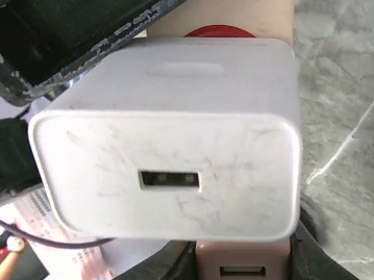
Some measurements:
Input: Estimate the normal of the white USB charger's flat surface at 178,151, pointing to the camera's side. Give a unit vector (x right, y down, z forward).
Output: (-0.22, 0.41, -0.88)
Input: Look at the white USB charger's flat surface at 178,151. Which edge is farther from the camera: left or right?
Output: The left edge.
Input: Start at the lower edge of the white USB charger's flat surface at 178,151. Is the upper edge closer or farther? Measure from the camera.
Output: Closer.
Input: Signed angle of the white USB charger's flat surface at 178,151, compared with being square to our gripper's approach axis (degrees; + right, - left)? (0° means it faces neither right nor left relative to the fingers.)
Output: -3
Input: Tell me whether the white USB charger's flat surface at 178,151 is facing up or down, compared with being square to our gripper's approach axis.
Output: Up.
